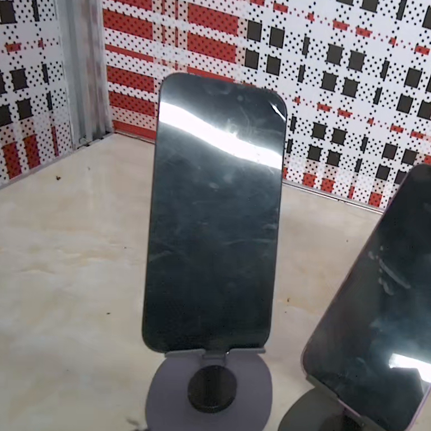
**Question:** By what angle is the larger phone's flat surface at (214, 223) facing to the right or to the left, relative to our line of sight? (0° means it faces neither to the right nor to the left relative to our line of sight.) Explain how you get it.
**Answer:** Normal (right, down, forward): [0.00, 0.00, -1.00]
Result: 0°.

